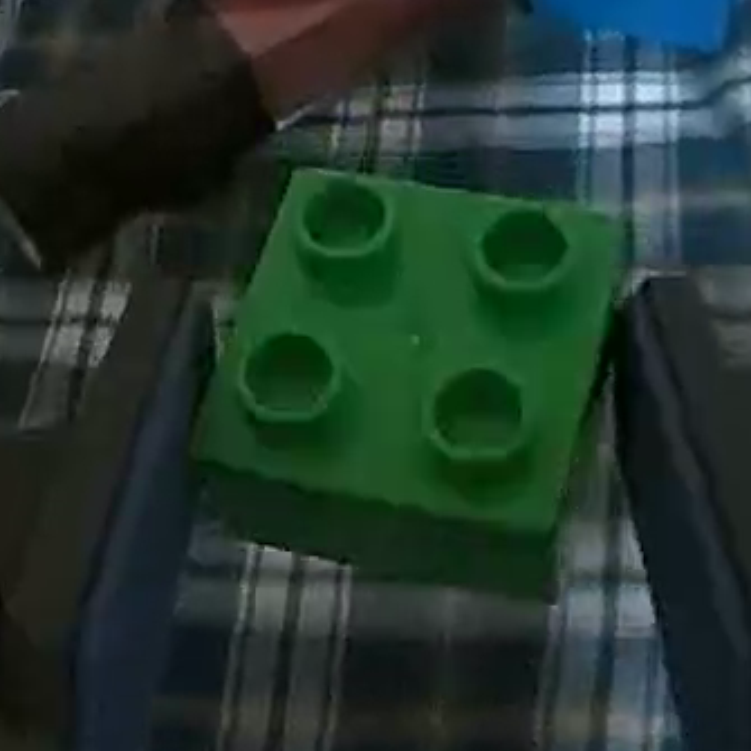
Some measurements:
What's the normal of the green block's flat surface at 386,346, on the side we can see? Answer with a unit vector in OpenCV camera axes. (-0.08, -0.41, -0.91)
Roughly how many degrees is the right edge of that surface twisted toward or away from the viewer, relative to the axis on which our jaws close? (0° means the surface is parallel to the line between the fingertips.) 4° toward
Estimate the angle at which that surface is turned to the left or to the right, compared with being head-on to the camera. 5° left
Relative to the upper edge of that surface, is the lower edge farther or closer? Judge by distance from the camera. Closer
